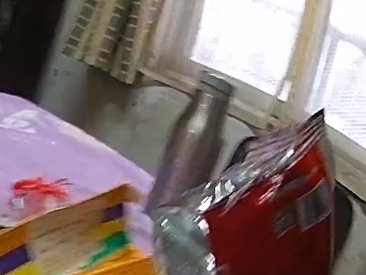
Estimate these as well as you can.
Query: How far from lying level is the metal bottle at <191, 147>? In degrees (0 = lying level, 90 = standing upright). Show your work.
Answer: Ends: lower <155, 215>; upper <224, 78>
Axis, upper to lower (right, down, forward): [-0.49, 0.87, -0.02]
Up: [0.40, -0.91, -0.11]
Result: 81°.
